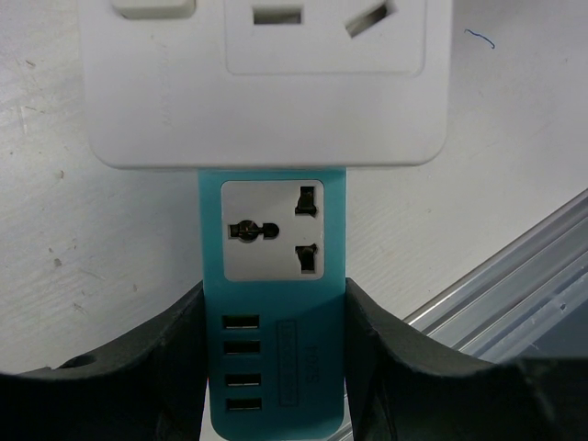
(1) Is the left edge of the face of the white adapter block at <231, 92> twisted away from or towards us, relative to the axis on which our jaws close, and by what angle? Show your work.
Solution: Normal (right, down, forward): [0.05, 0.14, -0.99]
Line between the fingertips: [1.00, 0.00, 0.00]
Result: Towards by 3°.
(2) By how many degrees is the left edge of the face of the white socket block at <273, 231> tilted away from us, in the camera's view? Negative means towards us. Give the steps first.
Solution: Normal (right, down, forward): [0.07, 0.14, -0.99]
Result: -1
